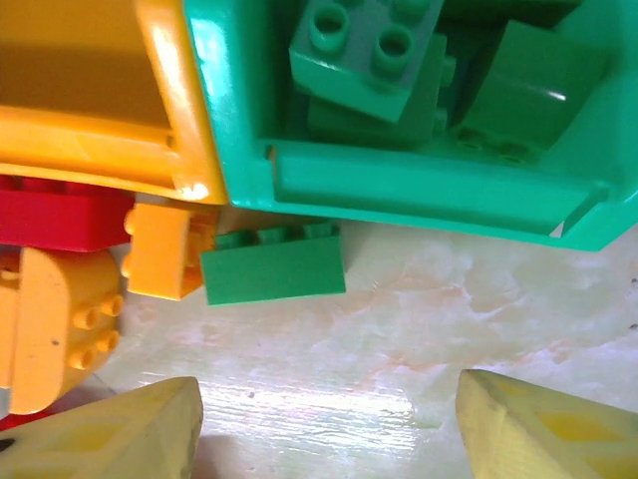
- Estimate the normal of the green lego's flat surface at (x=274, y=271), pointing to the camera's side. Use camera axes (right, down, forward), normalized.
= (-0.08, 0.12, -0.99)
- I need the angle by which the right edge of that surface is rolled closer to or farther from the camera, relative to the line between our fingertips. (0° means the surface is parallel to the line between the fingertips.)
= closer by 4°
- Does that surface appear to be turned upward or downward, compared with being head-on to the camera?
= down
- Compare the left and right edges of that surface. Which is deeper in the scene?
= left
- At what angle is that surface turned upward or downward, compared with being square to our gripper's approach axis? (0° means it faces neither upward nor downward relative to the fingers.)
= up by 18°
